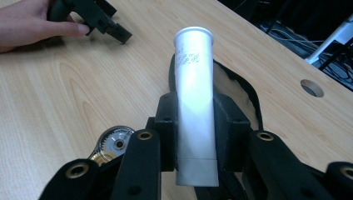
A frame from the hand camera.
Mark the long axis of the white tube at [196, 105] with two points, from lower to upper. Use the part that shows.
[197, 186] and [194, 26]
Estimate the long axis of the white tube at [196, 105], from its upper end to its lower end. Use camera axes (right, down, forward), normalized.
x=-0.01, y=0.95, z=-0.31
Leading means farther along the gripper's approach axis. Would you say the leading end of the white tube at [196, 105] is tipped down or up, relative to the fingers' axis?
up
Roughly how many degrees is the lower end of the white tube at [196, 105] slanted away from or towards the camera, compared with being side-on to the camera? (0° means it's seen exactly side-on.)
19 degrees towards the camera
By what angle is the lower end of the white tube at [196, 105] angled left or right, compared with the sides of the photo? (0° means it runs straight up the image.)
1 degree right
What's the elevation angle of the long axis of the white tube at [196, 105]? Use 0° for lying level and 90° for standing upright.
20 degrees
